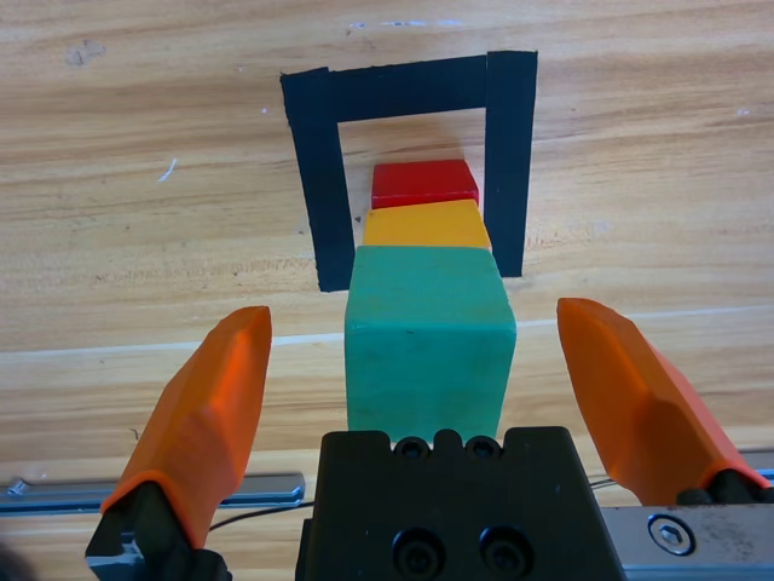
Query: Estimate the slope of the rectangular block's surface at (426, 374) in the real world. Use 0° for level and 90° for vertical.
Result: 0 deg
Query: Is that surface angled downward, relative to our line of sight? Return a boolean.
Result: True
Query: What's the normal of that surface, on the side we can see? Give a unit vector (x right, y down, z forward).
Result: x=-0.02, y=0.52, z=-0.85
